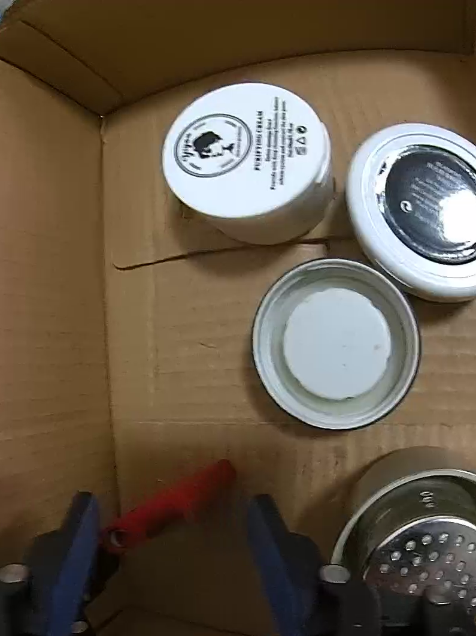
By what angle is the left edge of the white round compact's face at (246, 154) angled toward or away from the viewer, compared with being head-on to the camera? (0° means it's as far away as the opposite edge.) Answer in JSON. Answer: {"direction": "away", "degrees": 19}
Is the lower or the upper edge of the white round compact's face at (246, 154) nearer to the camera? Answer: the lower edge
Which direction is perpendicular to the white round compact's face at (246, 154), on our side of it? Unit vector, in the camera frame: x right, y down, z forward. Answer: [-0.31, -0.08, -0.95]
